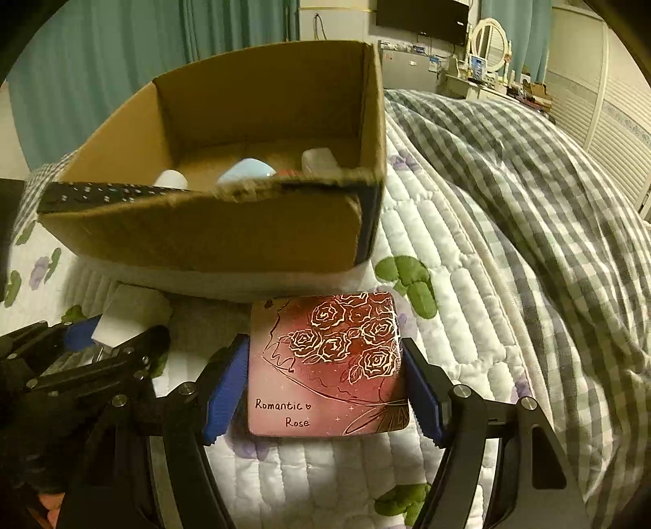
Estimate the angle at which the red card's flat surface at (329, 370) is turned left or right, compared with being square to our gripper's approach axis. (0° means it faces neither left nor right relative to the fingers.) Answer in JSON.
{"direction": "left", "degrees": 8}
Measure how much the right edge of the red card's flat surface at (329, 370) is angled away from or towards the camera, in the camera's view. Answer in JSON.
{"direction": "towards", "degrees": 5}
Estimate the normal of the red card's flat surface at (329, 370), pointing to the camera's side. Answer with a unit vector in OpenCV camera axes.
[-0.10, -0.51, -0.86]
